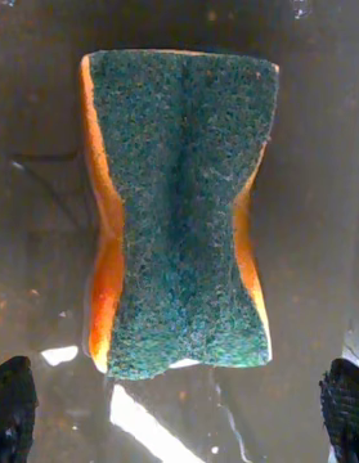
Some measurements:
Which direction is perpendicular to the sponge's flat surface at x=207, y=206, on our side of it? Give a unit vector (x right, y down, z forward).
(0.11, 0.17, -0.98)
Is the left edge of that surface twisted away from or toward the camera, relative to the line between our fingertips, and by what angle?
7 degrees toward
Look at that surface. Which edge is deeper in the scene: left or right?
Right
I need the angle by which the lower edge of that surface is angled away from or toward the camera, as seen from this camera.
7 degrees away
